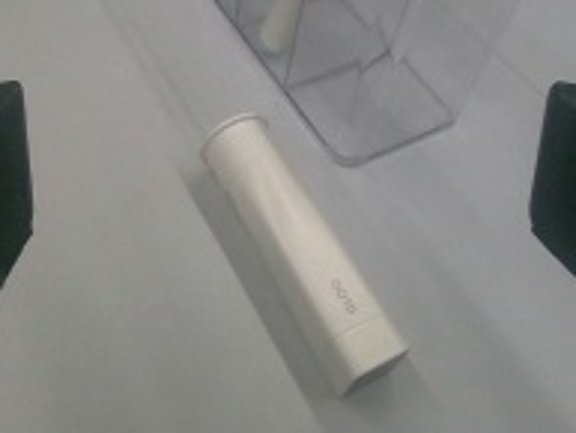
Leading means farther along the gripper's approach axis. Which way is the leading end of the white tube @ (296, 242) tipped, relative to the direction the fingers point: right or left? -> left
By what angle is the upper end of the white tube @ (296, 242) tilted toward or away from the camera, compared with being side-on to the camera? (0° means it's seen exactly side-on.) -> 18° away
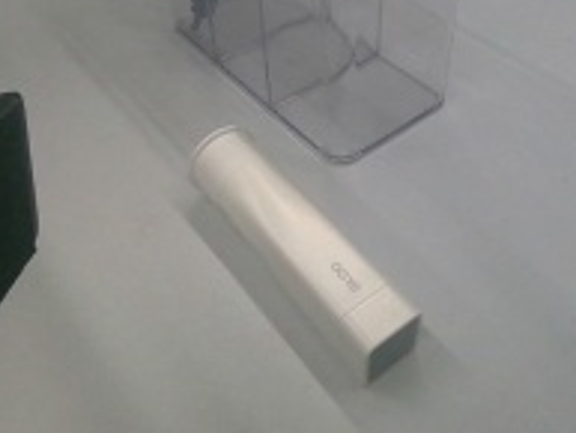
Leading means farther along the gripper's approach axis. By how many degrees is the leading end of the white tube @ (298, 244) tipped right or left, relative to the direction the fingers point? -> 37° left
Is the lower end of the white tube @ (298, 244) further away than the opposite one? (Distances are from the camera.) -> no
